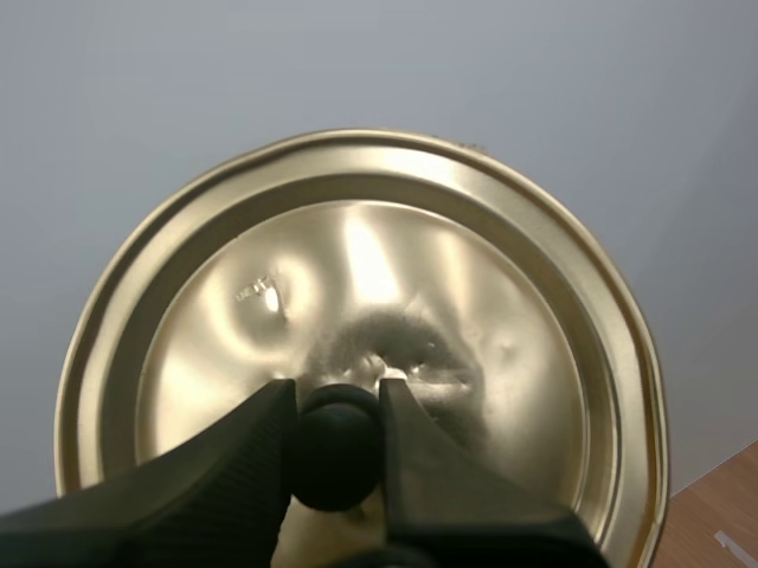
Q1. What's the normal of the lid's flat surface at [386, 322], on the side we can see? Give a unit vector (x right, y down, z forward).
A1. (-0.10, -0.05, -0.99)

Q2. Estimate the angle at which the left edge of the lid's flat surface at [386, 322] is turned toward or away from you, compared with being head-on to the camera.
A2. Away from me by 5°

